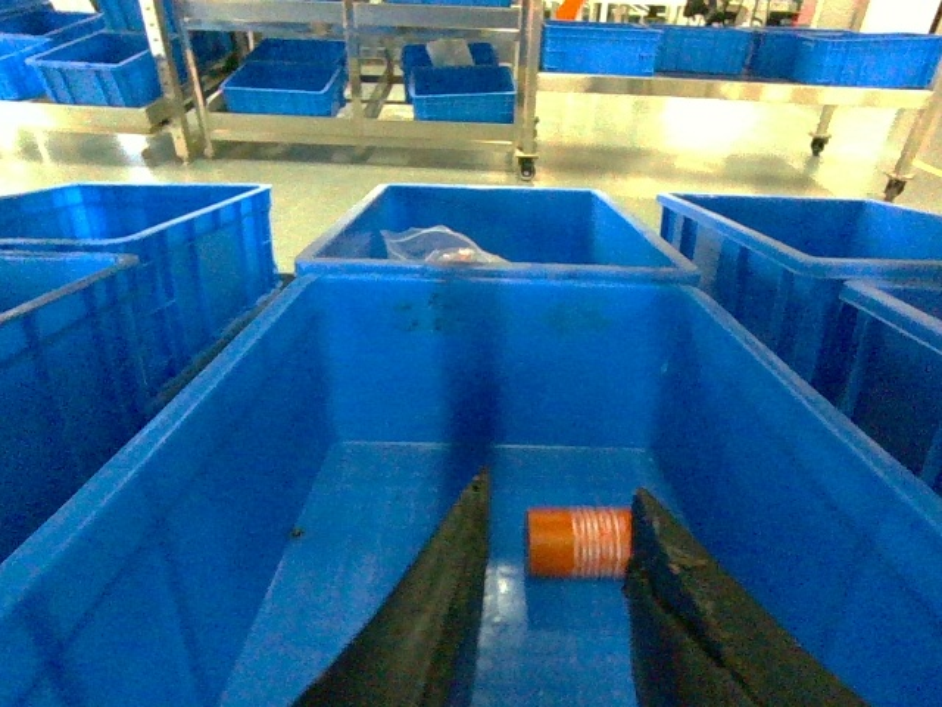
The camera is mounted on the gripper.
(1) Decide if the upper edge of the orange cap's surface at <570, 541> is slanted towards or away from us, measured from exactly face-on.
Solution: away
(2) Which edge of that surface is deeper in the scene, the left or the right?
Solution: the right edge
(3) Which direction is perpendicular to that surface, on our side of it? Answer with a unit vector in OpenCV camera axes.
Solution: [0.12, -0.55, -0.82]
